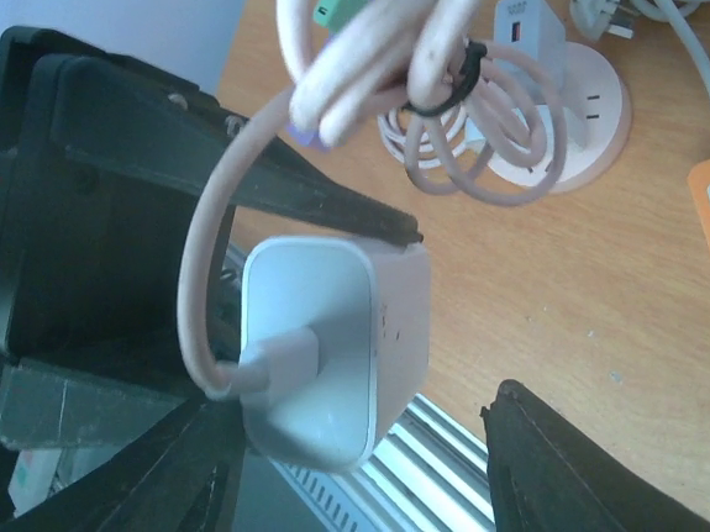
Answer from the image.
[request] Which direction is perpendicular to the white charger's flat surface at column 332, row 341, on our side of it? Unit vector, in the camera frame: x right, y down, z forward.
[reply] x=-0.33, y=0.08, z=-0.94
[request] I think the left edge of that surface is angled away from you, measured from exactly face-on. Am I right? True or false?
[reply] True.
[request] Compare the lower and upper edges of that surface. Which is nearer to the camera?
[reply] Upper.
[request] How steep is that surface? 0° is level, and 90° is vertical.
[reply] 22 degrees.
